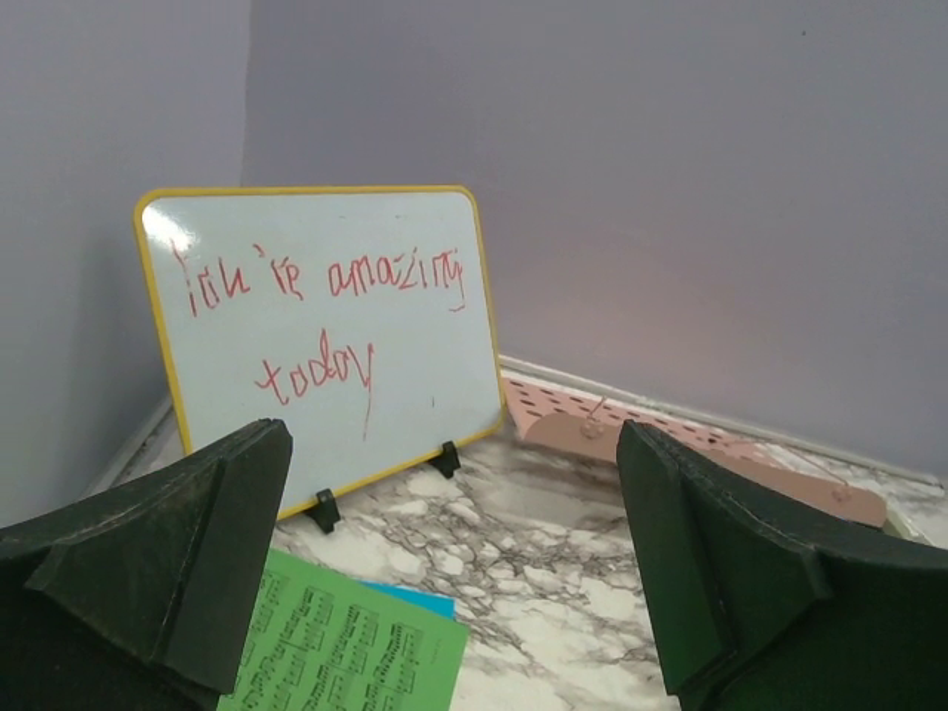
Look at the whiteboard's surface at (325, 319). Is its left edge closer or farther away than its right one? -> Closer.
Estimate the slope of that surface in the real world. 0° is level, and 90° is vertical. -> 54 degrees.
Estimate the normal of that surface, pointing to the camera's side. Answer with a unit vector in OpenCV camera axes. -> (0.68, 0.00, -0.74)
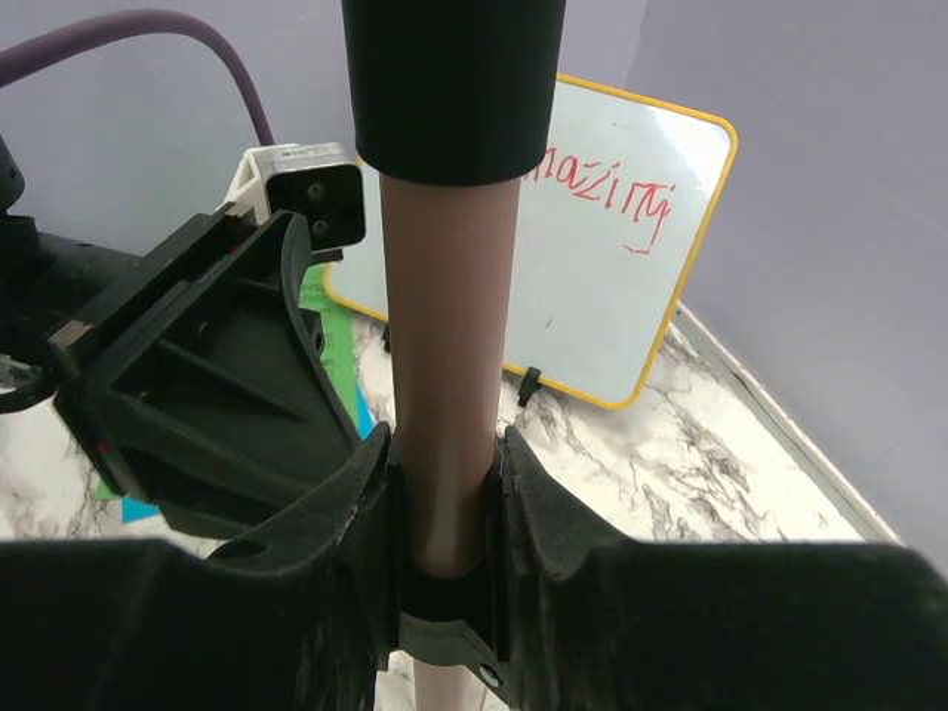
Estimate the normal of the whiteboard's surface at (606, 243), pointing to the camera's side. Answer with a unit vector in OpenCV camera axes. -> (-0.28, 0.08, -0.96)
